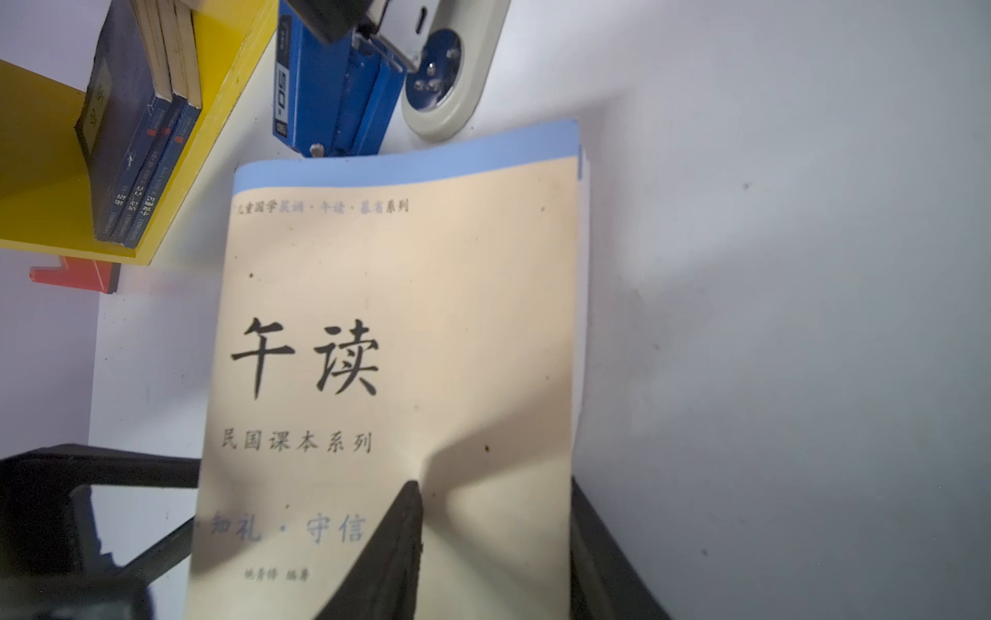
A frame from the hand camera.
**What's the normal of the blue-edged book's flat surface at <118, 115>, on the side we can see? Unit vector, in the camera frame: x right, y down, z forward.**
(-0.50, -0.01, -0.86)

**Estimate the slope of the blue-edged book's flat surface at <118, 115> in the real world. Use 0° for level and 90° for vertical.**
4 degrees.

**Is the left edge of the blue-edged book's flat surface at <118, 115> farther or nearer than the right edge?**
Farther.

